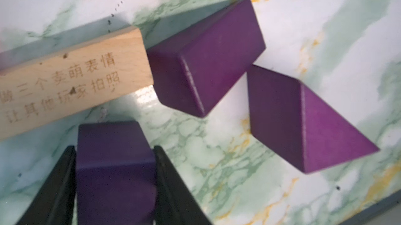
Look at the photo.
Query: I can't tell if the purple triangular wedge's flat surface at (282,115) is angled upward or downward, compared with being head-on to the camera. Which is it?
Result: Down
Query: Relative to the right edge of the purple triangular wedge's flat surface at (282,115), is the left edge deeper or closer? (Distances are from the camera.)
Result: Deeper
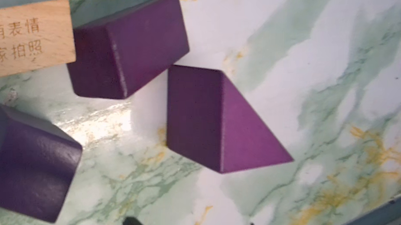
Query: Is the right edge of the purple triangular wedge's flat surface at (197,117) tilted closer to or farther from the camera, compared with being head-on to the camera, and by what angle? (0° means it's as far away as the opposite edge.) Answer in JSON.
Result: {"direction": "closer", "degrees": 38}
